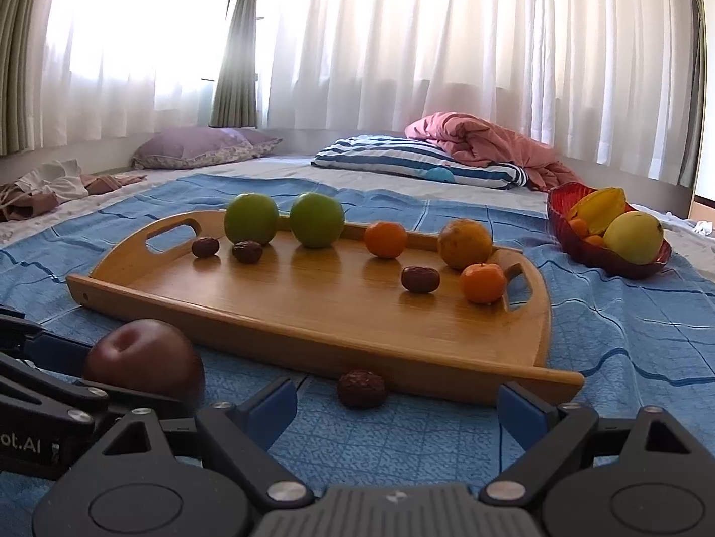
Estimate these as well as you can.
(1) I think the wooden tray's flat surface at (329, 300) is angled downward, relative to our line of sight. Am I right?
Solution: no
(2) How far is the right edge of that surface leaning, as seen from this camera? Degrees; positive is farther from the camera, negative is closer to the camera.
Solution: 2
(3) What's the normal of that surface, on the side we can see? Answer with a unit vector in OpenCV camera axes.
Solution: (0.05, -0.93, -0.37)
